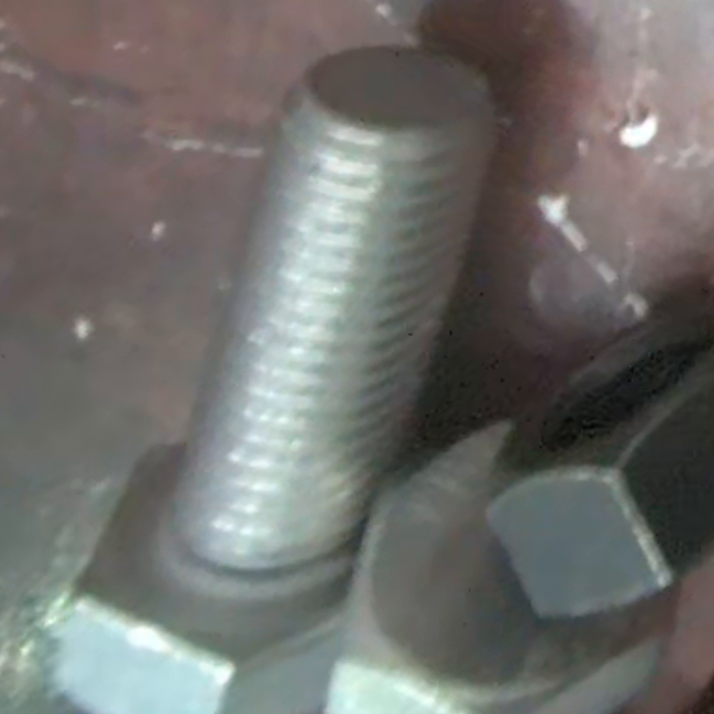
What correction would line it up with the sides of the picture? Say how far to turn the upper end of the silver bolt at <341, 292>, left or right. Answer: turn it left by 18°
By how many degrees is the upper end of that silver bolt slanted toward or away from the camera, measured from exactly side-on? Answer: toward the camera by 38°
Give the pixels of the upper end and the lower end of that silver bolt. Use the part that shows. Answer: <418, 50> and <252, 573>
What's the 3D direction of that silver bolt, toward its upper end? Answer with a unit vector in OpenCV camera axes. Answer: [0.15, -0.76, -0.63]
